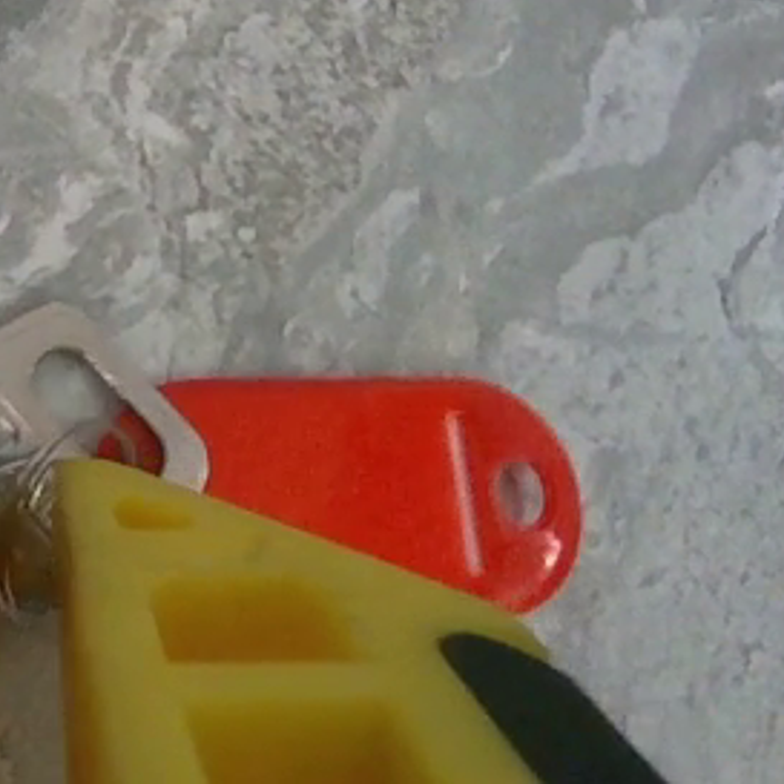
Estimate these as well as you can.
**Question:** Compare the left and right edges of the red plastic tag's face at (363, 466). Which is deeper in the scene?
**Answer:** The right edge

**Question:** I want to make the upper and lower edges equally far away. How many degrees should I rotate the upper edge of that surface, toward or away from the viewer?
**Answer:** Turn it 3° toward the viewer

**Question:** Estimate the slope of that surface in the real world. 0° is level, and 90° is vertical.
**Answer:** 3°

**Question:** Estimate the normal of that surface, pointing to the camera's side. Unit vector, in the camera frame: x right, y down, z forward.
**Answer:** x=0.48, y=-0.11, z=-0.87

